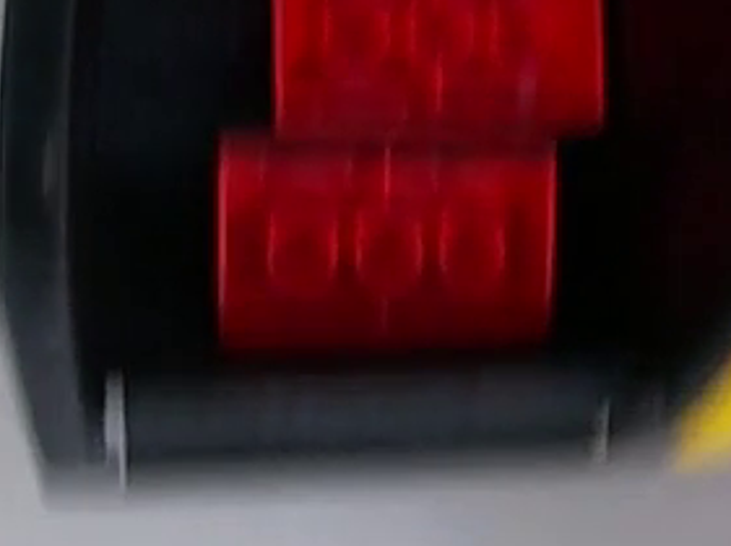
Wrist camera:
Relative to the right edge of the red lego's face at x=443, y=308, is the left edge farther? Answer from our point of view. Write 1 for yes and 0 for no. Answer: 0
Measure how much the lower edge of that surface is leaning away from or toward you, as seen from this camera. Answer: 13° away
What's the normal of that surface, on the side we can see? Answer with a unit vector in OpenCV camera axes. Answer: (0.21, 0.18, -0.96)
